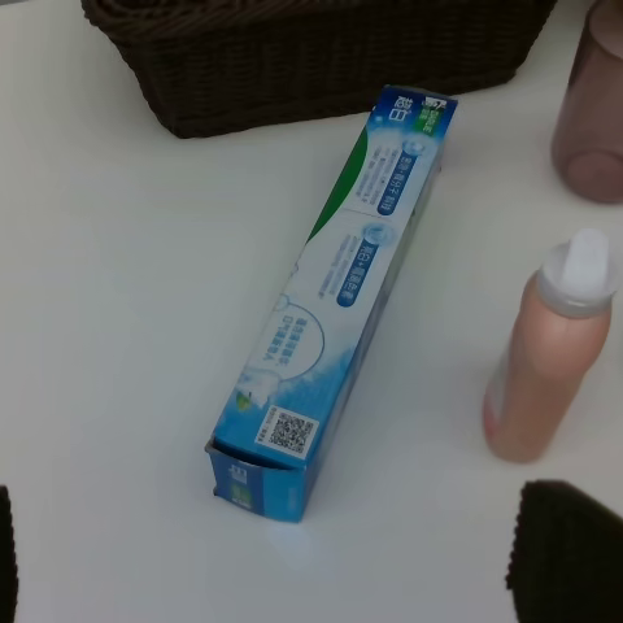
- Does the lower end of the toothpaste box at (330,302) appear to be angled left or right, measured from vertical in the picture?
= Left
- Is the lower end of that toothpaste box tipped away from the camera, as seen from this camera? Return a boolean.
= False
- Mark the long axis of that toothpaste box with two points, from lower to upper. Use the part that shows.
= (244,508) and (420,87)
